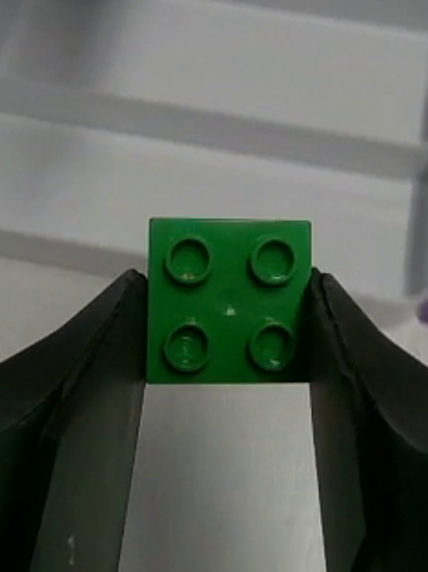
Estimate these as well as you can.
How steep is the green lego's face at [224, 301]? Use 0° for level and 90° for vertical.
16 degrees
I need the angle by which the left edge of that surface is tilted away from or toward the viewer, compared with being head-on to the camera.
toward by 1 degree
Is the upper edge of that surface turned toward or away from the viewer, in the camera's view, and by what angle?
away by 1 degree
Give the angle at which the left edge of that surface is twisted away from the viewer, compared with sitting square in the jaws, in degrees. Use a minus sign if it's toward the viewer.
-4
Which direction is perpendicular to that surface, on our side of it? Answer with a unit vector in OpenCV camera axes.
(0.01, -0.03, -1.00)
